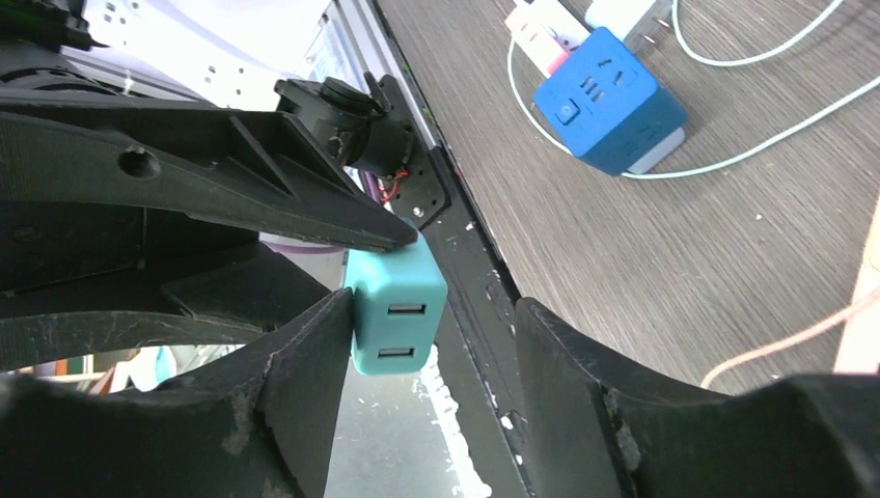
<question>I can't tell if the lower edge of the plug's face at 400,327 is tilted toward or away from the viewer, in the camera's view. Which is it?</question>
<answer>away from the viewer</answer>
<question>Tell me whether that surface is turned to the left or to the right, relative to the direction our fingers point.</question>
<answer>to the right</answer>
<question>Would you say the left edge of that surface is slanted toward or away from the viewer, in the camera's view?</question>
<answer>toward the viewer</answer>
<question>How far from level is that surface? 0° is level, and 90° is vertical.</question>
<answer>65°</answer>
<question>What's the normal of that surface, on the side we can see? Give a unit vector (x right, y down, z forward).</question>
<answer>[0.20, 0.50, -0.84]</answer>
